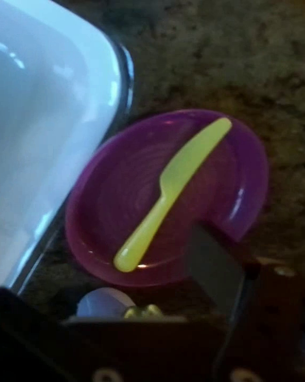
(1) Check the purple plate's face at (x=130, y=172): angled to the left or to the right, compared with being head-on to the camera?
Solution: To the right
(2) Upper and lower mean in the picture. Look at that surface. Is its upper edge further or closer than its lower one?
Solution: Closer
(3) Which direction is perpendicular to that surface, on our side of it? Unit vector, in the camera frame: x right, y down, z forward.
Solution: [0.43, 0.49, -0.76]
